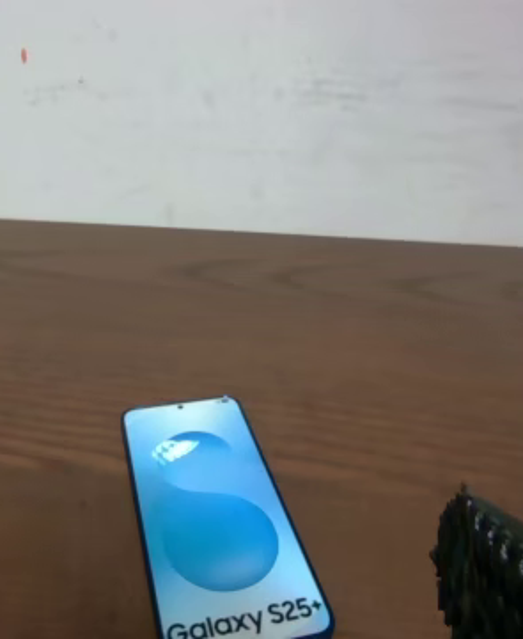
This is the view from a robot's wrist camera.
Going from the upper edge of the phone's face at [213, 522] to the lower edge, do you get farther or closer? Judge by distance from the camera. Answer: Closer.
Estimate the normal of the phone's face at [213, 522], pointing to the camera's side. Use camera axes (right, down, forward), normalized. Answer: [0.09, -0.85, -0.52]
